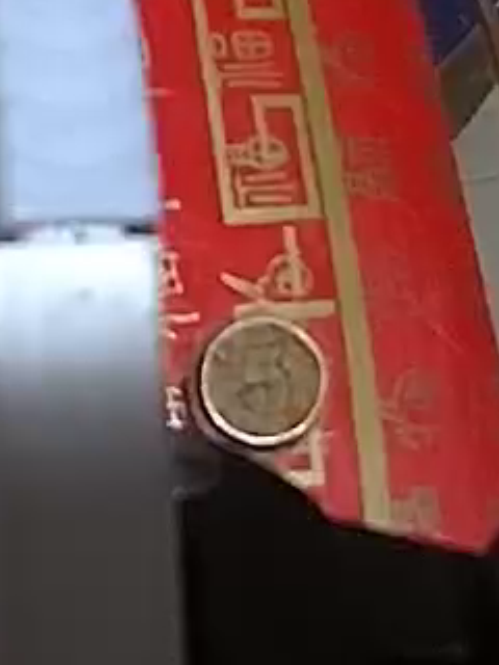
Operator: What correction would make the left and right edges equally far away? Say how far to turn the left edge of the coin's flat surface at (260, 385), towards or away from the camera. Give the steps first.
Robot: Normal (right, down, forward): (0.35, -0.26, -0.90)
Result: Turn it away from the camera by 22 degrees.
